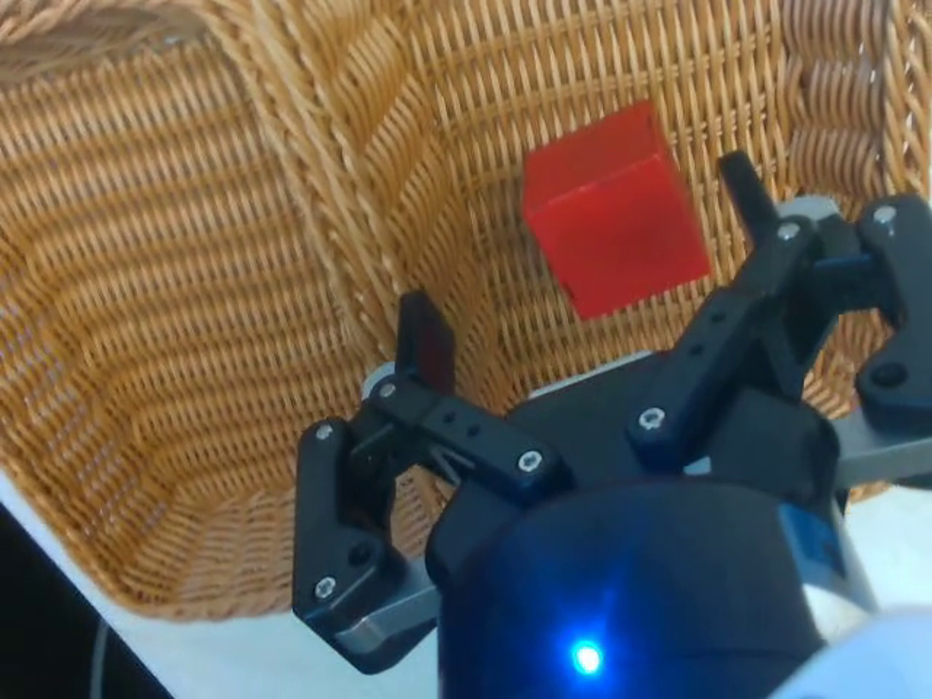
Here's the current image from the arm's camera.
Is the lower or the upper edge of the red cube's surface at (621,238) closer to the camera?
upper

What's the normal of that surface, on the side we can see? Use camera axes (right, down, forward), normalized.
x=-0.08, y=0.59, z=-0.81

